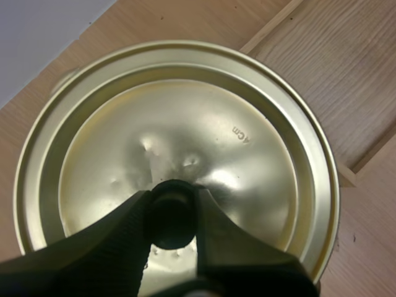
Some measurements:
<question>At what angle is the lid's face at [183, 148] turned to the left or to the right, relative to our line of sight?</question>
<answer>to the left by 5°</answer>
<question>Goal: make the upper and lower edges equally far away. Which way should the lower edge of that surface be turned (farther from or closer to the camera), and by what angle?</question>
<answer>turn it closer to the camera by 2°</answer>
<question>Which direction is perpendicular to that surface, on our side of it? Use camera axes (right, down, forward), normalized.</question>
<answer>(-0.03, 0.03, -1.00)</answer>
